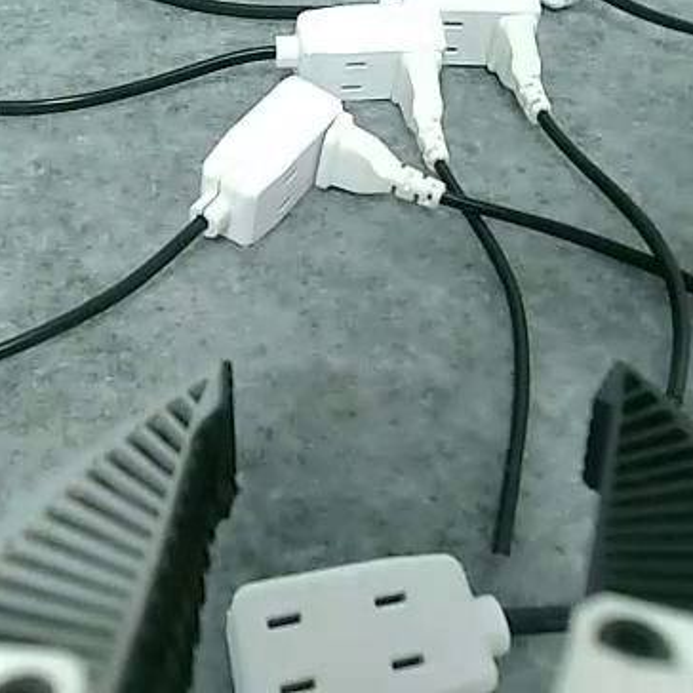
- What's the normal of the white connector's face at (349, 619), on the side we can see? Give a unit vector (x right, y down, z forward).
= (0.18, -0.61, -0.77)
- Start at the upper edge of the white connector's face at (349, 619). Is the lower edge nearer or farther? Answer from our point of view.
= nearer
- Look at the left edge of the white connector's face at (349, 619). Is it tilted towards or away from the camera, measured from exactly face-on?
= towards the camera
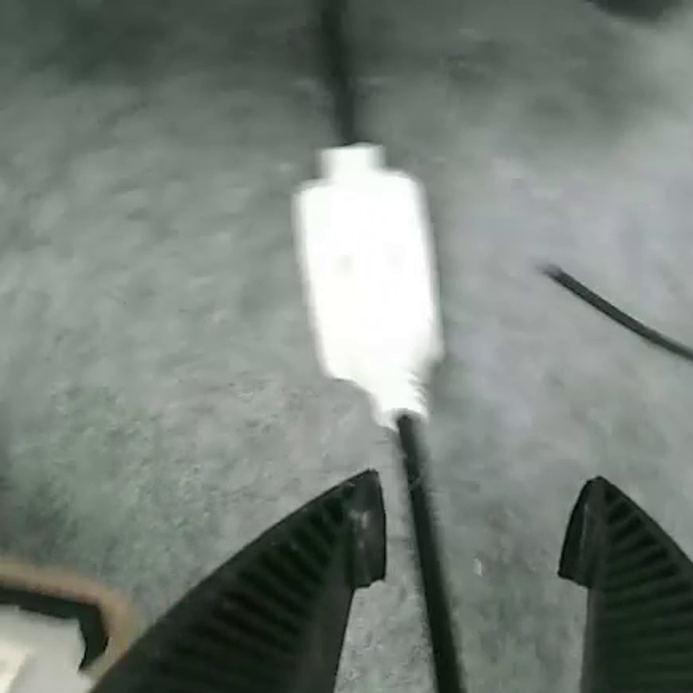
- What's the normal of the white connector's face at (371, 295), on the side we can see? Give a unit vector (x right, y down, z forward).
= (0.05, 0.17, -0.98)
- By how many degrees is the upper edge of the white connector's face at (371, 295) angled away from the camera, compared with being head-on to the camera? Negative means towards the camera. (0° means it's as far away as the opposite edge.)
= -6
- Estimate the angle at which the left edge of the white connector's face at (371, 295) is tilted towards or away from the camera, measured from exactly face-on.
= towards the camera by 5°
